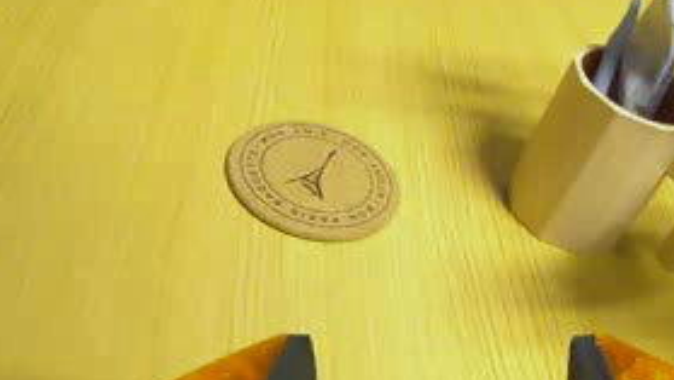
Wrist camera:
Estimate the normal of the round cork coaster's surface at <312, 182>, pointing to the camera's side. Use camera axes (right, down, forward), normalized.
[0.25, -0.66, -0.71]
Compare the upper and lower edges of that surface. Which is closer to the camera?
Lower.
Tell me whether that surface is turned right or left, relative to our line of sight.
Right.
